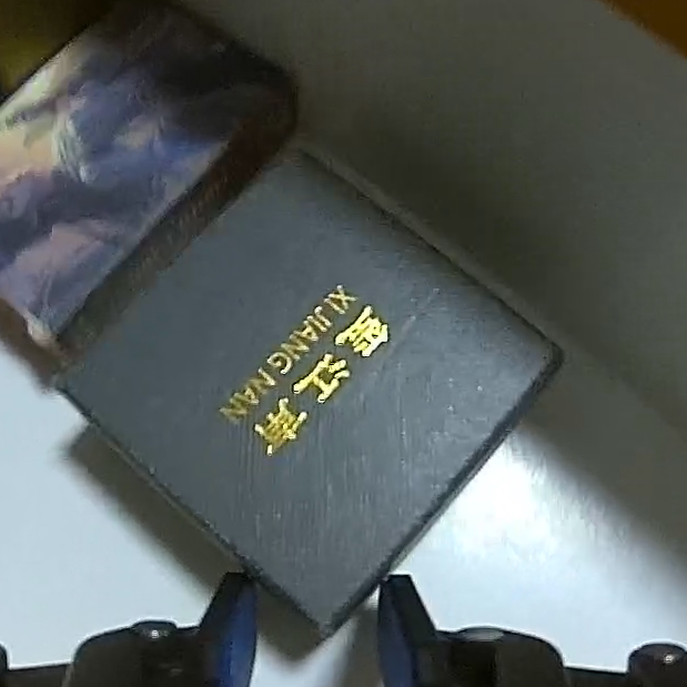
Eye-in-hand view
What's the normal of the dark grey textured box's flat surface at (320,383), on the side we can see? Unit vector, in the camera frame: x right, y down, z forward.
(-0.01, -0.36, -0.93)
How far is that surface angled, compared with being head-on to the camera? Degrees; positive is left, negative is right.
2
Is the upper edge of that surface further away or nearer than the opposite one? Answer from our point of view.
further away
